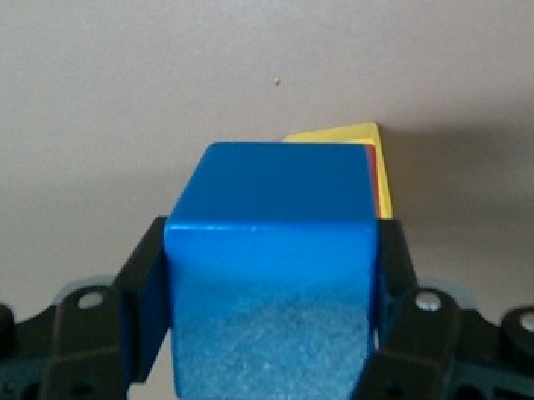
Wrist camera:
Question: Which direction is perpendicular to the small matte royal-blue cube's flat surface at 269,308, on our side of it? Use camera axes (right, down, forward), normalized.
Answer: [-0.13, 0.34, -0.93]

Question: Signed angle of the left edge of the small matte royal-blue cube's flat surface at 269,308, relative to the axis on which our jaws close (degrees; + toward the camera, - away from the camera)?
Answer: -3

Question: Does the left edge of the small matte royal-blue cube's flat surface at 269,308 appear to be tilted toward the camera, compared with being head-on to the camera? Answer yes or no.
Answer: no

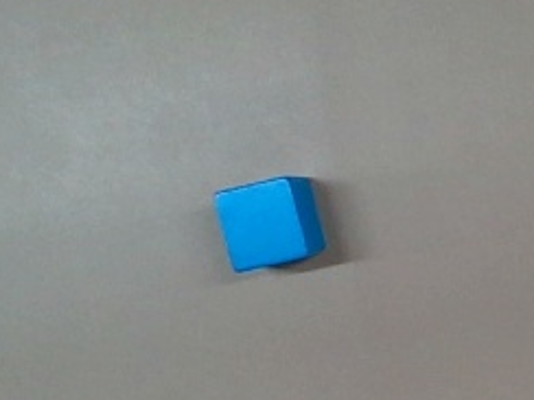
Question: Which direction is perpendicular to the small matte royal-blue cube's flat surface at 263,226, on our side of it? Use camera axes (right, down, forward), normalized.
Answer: [-0.29, 0.02, -0.96]

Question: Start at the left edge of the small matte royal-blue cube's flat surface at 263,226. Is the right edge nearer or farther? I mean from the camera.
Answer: nearer

